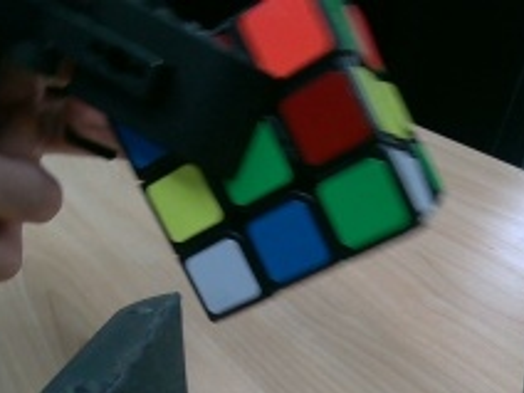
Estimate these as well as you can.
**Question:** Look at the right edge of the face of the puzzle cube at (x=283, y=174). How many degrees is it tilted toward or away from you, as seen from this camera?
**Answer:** Toward by 19°

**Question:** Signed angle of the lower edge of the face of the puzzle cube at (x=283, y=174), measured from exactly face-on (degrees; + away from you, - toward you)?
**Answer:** 4

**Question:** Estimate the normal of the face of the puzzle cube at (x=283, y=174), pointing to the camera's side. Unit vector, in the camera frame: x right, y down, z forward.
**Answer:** (-0.36, 0.10, -0.93)

